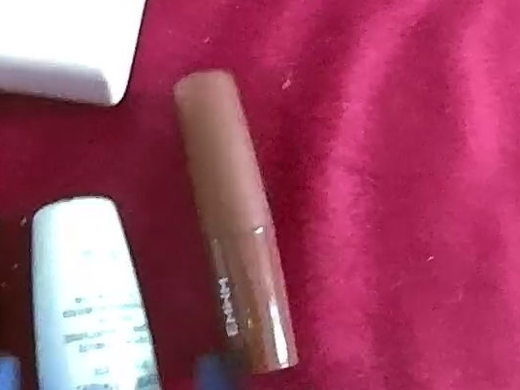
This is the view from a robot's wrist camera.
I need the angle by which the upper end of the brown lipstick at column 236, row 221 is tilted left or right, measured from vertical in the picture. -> 12° left
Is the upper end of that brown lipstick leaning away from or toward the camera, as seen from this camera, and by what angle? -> 9° away
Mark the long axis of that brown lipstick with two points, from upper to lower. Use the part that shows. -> column 201, row 72 and column 266, row 372
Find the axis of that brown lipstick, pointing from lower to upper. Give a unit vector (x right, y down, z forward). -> [-0.23, -0.96, 0.19]
